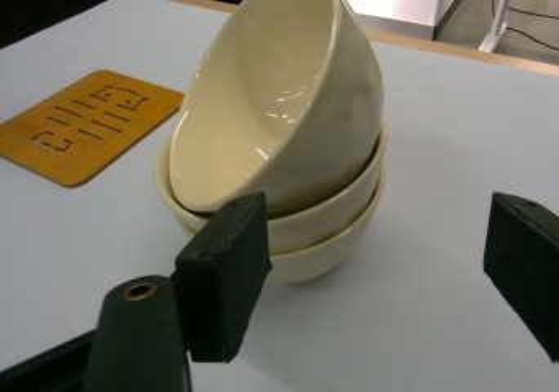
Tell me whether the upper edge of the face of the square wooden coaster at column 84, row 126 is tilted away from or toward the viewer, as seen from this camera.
Away from the viewer.

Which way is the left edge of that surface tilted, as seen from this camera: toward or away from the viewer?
Away from the viewer.

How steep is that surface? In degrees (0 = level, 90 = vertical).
1°.

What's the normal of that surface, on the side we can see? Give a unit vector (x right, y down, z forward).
(-0.17, -0.66, -0.74)

